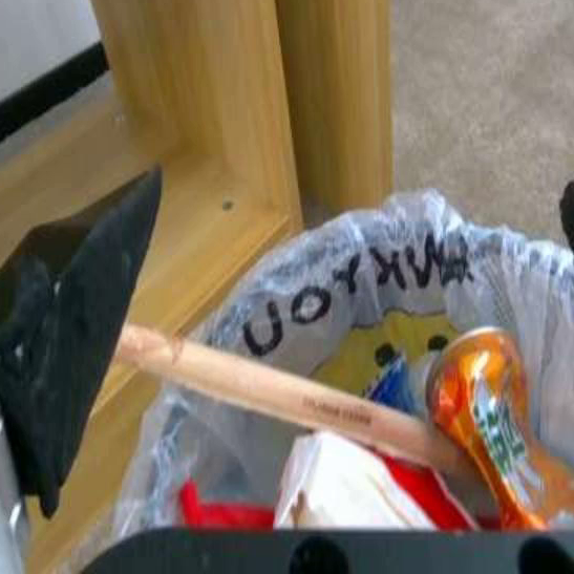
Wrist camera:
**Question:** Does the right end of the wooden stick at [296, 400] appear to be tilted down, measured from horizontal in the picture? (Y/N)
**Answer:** Y

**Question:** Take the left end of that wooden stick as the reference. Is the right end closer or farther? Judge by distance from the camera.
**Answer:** Farther.

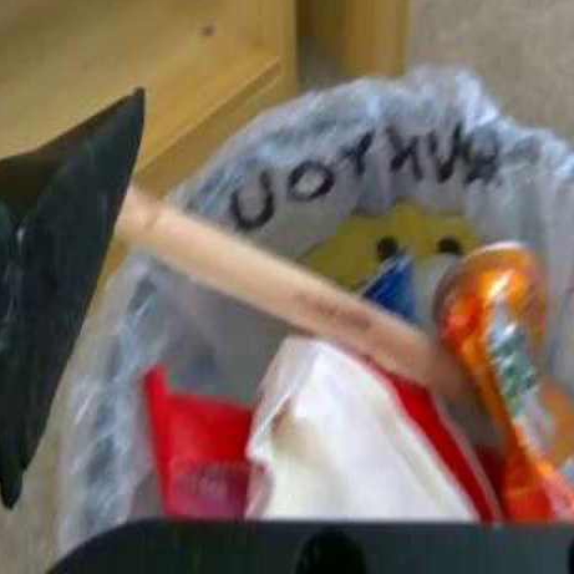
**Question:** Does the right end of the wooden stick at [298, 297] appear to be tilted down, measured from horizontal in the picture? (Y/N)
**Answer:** Y

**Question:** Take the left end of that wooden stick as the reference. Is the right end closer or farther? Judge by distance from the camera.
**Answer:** Farther.

